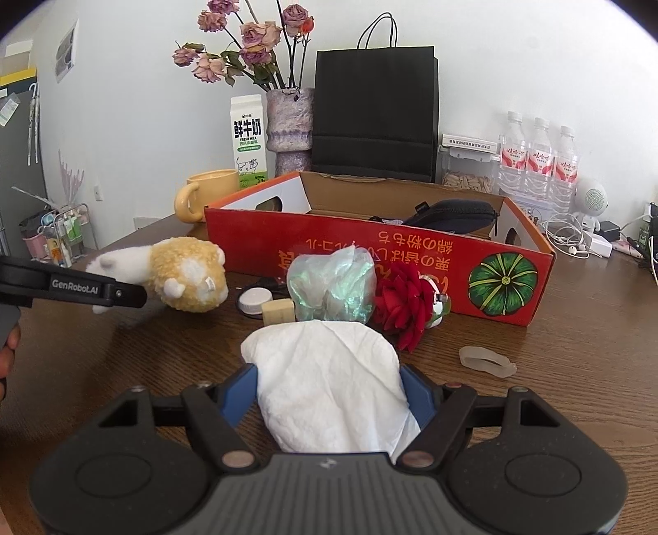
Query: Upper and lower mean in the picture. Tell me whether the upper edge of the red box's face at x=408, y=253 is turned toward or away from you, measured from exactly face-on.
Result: Toward.
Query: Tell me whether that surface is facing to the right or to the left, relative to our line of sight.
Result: Left.
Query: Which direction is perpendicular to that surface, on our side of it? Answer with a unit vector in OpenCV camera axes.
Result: (-0.35, 0.45, -0.82)
